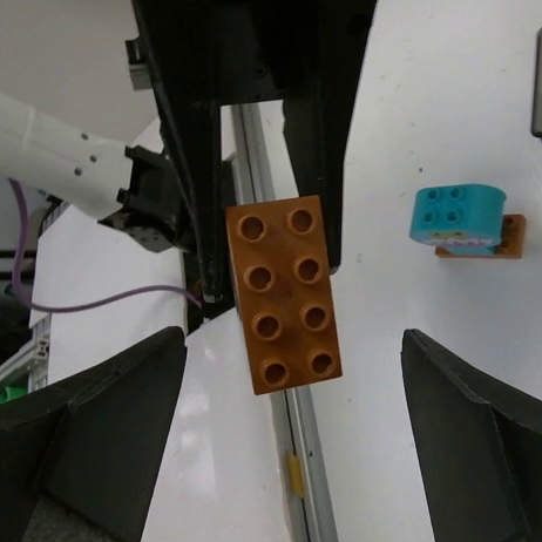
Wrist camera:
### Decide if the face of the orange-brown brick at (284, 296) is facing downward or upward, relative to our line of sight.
downward

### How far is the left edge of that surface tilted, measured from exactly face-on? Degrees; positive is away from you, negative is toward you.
-7

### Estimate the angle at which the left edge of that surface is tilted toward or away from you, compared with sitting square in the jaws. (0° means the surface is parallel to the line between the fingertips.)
toward me by 11 degrees

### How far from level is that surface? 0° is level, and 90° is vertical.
55 degrees

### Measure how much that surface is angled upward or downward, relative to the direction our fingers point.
upward by 43 degrees

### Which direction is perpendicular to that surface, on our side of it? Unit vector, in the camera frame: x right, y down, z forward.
x=0.09, y=0.10, z=-0.99

